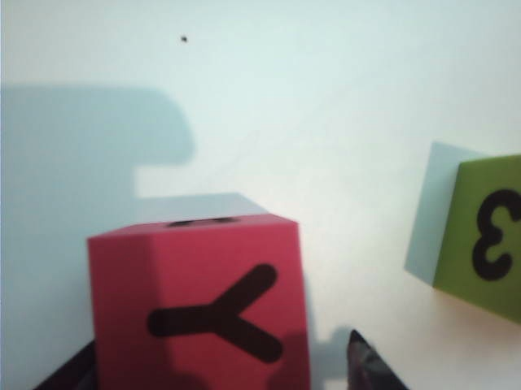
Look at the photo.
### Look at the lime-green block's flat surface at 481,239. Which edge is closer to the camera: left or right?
Right

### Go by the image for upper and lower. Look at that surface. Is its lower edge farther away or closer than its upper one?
Closer

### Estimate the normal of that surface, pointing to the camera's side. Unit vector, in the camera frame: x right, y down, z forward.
(-0.97, -0.24, -0.08)

